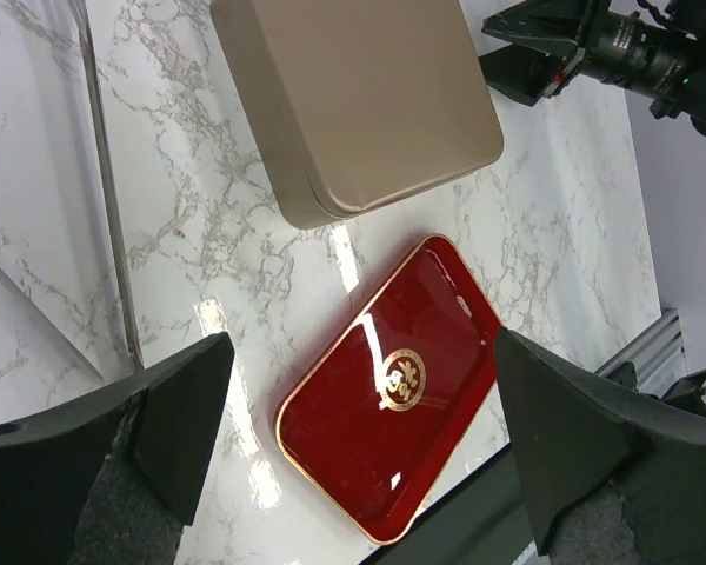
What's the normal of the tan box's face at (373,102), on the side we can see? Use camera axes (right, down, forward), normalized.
[0.54, -0.05, -0.84]
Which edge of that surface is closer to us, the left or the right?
Left
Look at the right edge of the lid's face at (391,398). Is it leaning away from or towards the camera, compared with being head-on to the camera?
Away
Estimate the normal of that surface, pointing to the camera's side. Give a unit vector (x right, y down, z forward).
[0.58, -0.04, -0.82]
